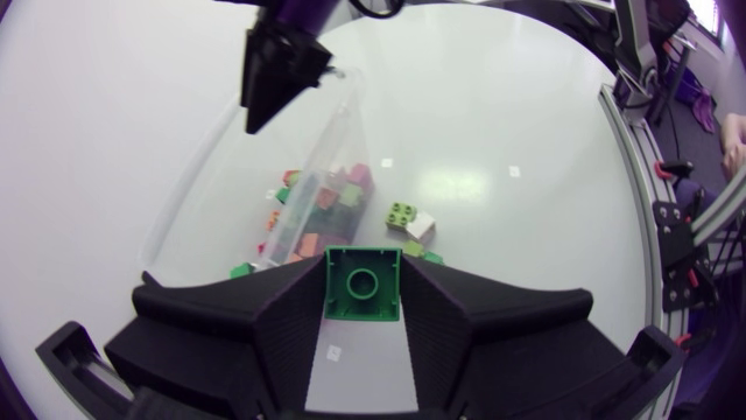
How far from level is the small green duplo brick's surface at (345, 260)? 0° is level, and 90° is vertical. 31 degrees.
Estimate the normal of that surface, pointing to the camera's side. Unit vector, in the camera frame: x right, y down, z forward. [0.02, -0.03, -1.00]
